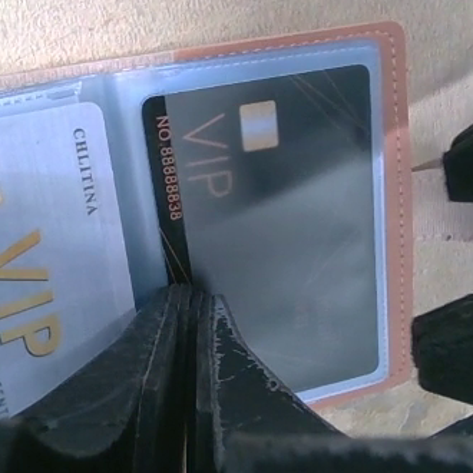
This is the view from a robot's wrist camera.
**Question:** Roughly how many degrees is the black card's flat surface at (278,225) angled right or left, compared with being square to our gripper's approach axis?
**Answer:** 23 degrees right

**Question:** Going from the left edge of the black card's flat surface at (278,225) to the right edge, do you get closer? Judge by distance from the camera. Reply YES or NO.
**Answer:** NO

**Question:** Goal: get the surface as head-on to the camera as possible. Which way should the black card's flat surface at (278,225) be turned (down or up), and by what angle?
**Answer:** turn it 18 degrees up

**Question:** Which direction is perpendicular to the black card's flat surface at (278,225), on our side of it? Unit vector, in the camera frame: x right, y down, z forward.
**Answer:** (0.36, 0.30, -0.89)

